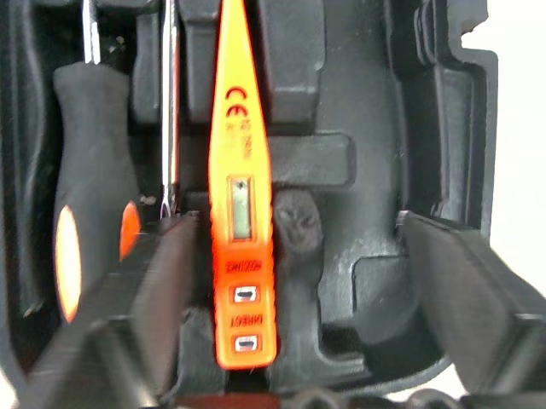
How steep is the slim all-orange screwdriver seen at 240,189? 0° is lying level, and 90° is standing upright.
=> 3°.
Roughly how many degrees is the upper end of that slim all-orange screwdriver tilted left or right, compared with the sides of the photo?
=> Left by 2°.
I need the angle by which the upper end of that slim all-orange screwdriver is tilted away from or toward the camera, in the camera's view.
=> Away by 5°.
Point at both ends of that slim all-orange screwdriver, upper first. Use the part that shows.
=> 234,0 and 245,368
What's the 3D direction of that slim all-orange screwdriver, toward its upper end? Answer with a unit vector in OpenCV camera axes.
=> [-0.03, -1.00, 0.01]
